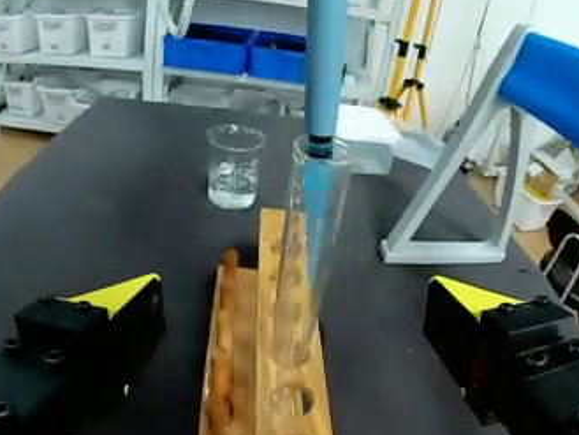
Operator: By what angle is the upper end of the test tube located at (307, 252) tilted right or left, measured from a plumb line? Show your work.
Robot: Ends: upper (328, 138); lower (285, 366)
Axis, lower to upper (right, down, forward): (0.11, -0.81, -0.58)
Up: (0.15, -0.80, -0.58)
Result: left by 2 degrees
